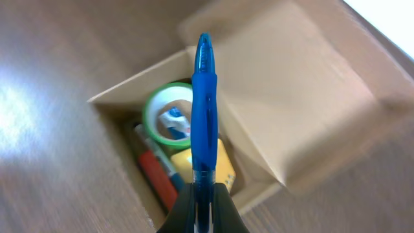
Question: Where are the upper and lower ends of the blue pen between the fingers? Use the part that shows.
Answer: <206, 33> and <203, 232>

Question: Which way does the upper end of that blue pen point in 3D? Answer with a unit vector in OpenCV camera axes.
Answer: [0.02, -1.00, 0.08]

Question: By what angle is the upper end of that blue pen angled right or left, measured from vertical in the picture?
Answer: right by 1°

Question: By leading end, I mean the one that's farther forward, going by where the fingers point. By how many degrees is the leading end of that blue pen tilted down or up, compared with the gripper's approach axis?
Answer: up by 61°

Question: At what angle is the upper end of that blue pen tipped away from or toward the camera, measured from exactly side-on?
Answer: away from the camera by 1°

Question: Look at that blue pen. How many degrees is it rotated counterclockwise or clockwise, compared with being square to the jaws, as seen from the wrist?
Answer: clockwise by 1°

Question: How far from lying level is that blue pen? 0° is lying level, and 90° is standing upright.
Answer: 11°

